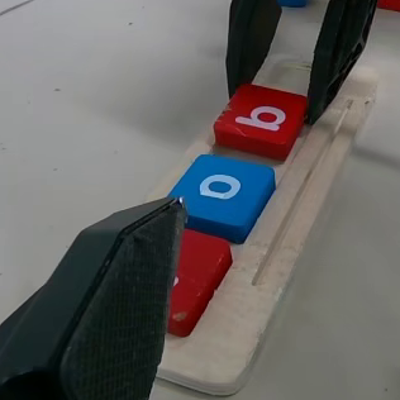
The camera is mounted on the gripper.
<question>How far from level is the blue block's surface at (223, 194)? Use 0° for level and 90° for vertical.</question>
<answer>1°</answer>
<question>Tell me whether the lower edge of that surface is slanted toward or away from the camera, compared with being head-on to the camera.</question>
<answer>toward</answer>
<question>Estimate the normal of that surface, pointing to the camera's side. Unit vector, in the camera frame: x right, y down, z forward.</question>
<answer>x=-0.12, y=-0.73, z=-0.68</answer>
